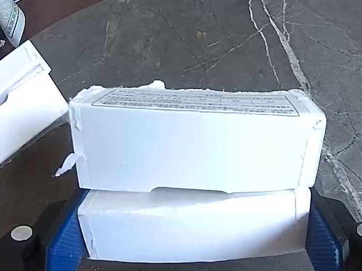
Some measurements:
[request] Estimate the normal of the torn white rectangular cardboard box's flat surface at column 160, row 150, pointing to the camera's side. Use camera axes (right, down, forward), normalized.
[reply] (-0.12, 0.34, -0.93)
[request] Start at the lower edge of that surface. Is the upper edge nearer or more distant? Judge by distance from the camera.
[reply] nearer
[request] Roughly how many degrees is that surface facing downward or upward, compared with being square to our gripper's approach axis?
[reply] up by 3°
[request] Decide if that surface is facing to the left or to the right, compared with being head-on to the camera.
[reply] left
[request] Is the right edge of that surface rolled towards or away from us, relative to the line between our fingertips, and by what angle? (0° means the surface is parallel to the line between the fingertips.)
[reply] towards by 5°
